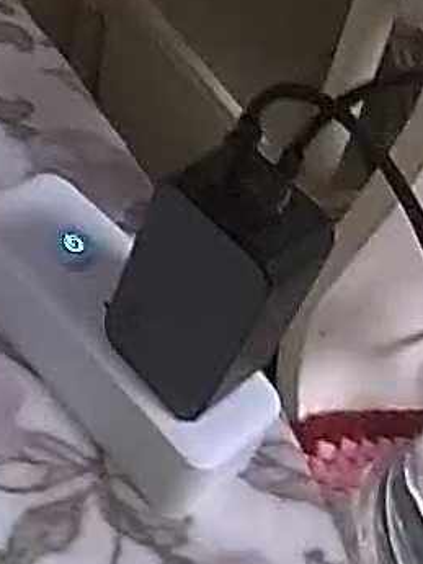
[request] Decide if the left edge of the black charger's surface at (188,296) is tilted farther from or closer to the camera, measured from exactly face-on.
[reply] Farther.
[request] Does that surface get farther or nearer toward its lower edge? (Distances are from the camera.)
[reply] Farther.
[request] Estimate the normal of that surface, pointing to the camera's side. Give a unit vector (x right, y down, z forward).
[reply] (-0.58, 0.40, -0.71)
